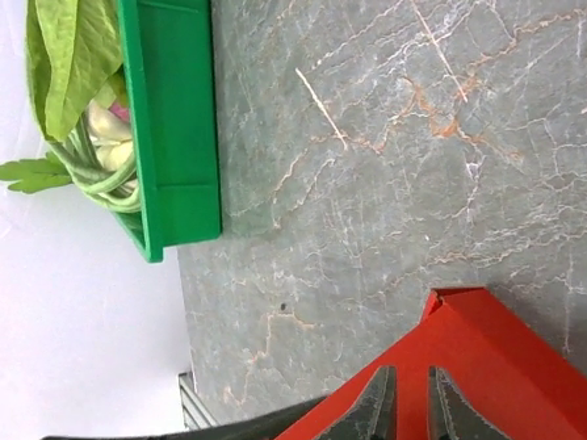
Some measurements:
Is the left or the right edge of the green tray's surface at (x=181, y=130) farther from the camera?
Right

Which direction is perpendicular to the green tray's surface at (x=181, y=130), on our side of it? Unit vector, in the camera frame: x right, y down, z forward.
[0.57, 0.21, -0.80]

